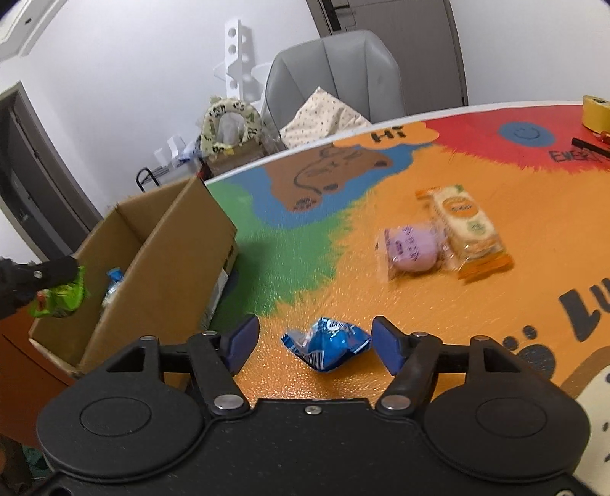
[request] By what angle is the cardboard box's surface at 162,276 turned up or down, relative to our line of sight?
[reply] 8° up
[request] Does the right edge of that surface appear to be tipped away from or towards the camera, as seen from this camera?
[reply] away
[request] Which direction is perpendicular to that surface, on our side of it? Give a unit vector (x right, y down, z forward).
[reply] [0.88, -0.18, -0.44]
